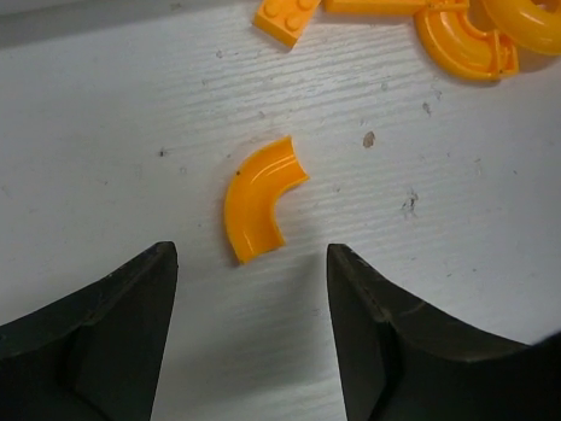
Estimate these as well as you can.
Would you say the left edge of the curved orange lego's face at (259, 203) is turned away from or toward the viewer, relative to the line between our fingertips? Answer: Toward the viewer
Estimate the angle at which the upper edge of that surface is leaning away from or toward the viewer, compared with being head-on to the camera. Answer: 2 degrees toward the viewer
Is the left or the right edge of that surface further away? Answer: The right edge
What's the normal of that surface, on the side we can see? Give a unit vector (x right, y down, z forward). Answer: (0.29, 0.04, -0.96)
